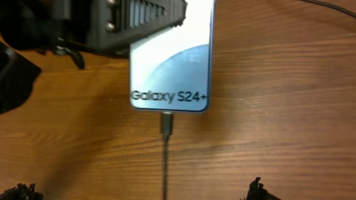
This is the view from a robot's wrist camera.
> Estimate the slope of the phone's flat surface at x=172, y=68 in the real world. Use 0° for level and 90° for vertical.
22°
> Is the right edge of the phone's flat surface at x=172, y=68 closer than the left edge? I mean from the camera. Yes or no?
Yes
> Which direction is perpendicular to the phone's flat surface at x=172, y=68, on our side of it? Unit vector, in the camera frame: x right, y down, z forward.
x=-0.21, y=0.11, z=-0.97
